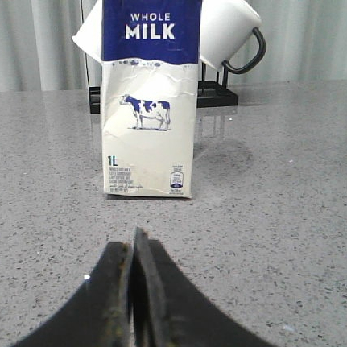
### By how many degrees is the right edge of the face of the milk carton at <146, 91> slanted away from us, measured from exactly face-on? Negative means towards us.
-6

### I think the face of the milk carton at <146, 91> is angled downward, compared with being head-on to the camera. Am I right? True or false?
true

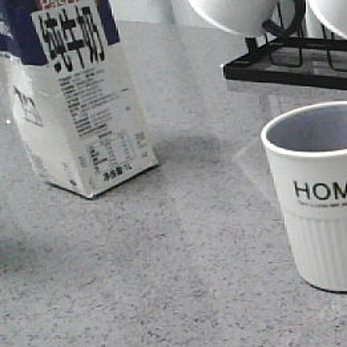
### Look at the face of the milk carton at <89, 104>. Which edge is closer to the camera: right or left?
the left edge

